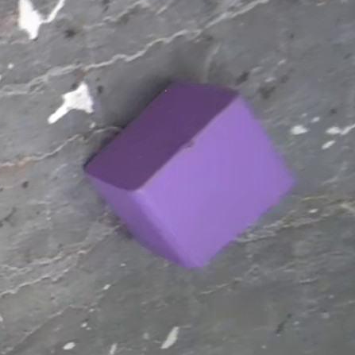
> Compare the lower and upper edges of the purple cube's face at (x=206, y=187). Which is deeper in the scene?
the lower edge
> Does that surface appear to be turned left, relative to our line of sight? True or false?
false
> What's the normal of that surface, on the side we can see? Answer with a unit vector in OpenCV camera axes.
(0.71, 0.33, -0.62)
